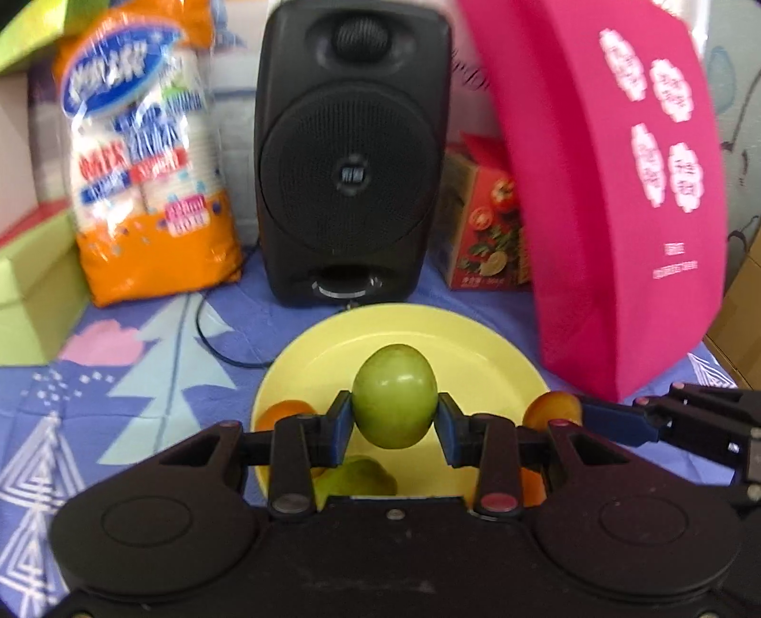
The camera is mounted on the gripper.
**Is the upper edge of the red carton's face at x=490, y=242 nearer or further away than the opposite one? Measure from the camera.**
nearer

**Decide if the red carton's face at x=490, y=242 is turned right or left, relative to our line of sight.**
right

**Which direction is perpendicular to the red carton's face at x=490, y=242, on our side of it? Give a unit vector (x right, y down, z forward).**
(0.14, 0.59, -0.79)

